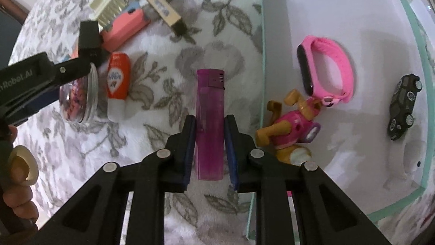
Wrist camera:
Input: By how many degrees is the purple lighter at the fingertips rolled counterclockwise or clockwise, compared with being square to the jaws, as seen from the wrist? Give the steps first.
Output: Ends: upper column 209, row 69; lower column 209, row 180
Axis, lower to upper (right, down, forward): x=0.00, y=-1.00, z=-0.10
Fingers: x=-0.05, y=-0.51, z=0.86
Result: 0 deg
